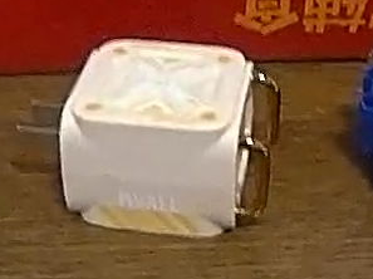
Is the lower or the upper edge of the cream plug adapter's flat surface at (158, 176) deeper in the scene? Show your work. Normal (right, down, forward): [-0.15, 0.54, -0.83]
Result: lower
